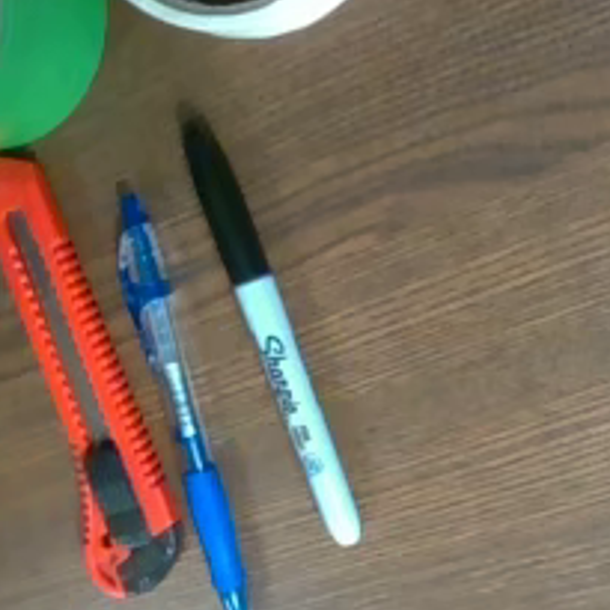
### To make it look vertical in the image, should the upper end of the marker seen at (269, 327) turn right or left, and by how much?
Turn it right by 21 degrees.

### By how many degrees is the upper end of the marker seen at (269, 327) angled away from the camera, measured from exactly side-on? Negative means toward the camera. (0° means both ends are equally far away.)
-4

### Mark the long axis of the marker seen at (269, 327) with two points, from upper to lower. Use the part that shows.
(187, 111) and (352, 544)

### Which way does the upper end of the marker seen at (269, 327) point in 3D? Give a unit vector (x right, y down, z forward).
x=-0.35, y=-0.93, z=-0.06

